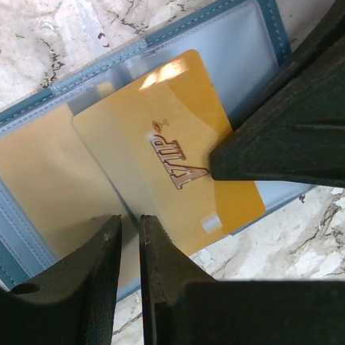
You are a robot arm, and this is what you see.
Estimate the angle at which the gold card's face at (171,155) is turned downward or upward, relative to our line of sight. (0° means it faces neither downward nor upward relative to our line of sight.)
Downward by 18°.
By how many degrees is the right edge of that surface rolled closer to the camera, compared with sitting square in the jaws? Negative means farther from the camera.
-10
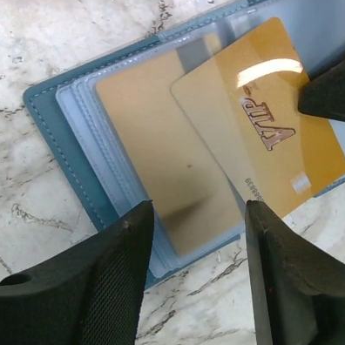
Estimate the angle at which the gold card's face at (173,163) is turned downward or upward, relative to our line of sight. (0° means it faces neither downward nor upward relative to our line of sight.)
Downward by 16°.
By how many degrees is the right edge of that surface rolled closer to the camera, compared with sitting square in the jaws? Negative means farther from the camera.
-21
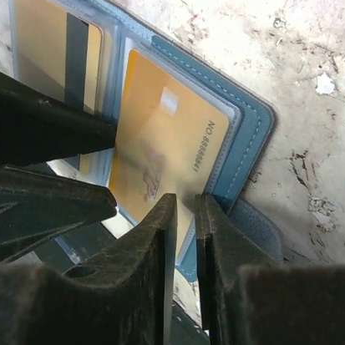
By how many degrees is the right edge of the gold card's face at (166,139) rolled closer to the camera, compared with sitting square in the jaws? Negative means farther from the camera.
40
